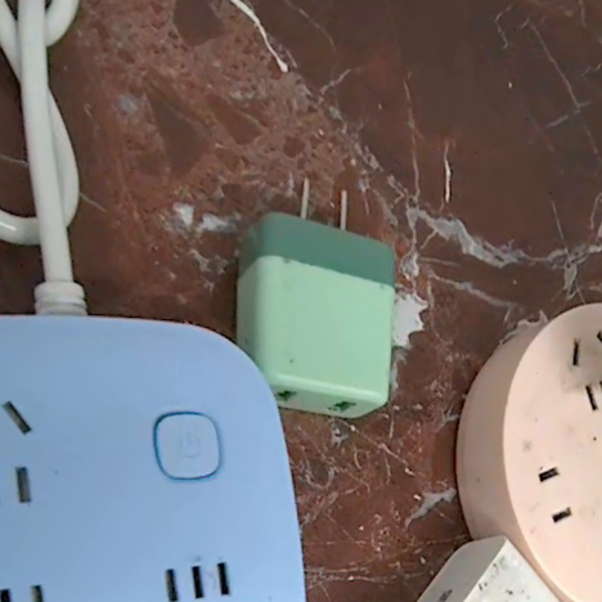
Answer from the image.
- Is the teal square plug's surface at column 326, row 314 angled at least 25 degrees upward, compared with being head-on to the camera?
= No.
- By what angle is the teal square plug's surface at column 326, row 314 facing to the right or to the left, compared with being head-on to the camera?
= 24 degrees right.
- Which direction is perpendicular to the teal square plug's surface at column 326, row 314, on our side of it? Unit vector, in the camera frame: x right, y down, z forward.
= x=0.37, y=-0.27, z=-0.89
